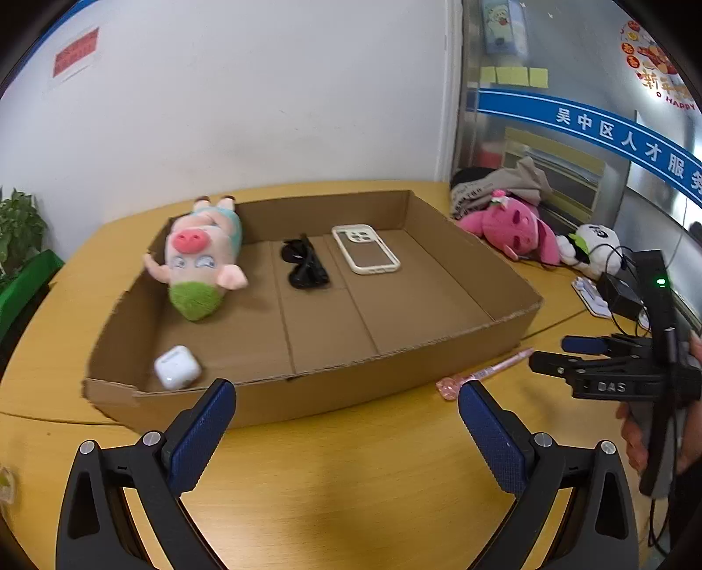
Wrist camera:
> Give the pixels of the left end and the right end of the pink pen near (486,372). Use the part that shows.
(437,391) and (534,350)
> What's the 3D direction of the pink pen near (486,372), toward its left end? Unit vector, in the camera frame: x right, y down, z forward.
[-0.94, 0.11, -0.31]
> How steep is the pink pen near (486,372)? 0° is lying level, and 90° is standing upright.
3°
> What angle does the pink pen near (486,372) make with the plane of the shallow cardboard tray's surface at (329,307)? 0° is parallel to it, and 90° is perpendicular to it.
2°
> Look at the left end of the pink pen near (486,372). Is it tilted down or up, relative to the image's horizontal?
Down
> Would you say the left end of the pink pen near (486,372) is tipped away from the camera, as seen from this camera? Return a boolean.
False
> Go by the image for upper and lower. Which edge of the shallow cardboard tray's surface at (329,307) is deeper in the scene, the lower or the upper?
Upper
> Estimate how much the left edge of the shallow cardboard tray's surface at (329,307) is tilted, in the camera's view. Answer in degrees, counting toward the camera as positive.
0
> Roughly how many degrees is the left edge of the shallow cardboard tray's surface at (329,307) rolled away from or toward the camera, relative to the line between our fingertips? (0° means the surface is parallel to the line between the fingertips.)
2° toward
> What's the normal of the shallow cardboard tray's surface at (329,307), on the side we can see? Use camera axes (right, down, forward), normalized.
[0.06, -0.81, -0.59]
